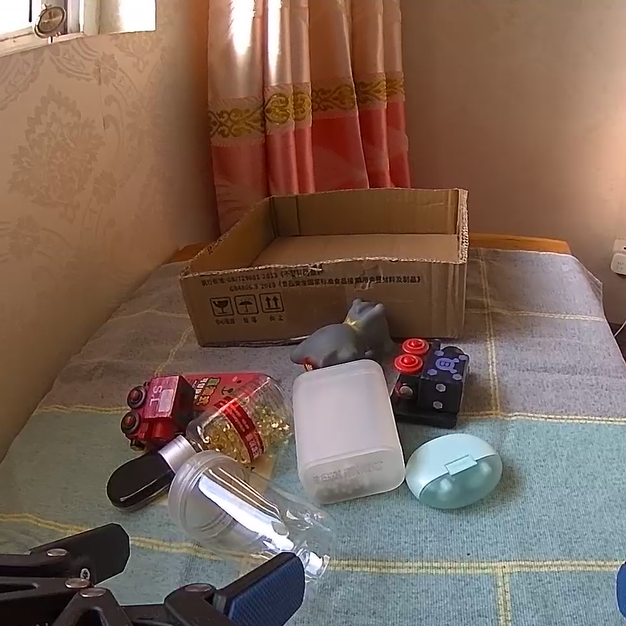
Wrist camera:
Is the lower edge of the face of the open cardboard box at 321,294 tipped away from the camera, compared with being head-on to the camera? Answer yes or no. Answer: yes
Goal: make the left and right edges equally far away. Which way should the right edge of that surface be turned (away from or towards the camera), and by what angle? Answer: turn it 13 degrees away from the camera
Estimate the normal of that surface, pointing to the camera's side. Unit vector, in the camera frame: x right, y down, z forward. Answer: [-0.21, 0.50, -0.84]
